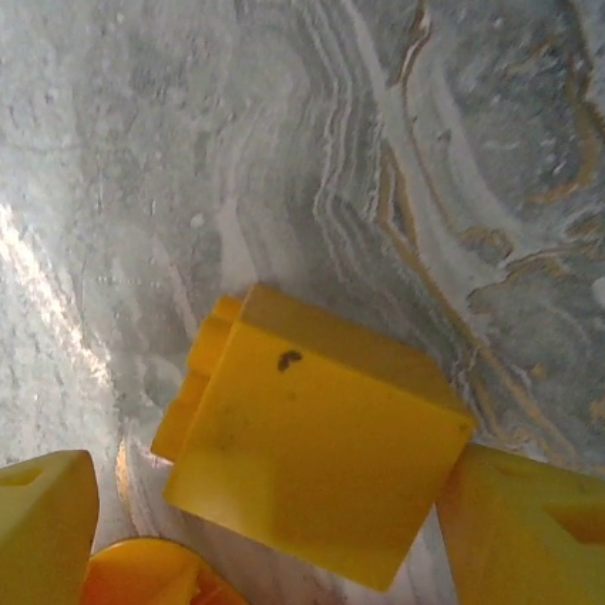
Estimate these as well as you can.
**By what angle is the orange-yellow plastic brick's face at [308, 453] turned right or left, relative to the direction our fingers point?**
4 degrees left.

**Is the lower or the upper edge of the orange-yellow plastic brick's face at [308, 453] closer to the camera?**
Upper.

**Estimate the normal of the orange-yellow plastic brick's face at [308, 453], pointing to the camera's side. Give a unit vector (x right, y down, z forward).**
x=0.00, y=0.24, z=-0.97

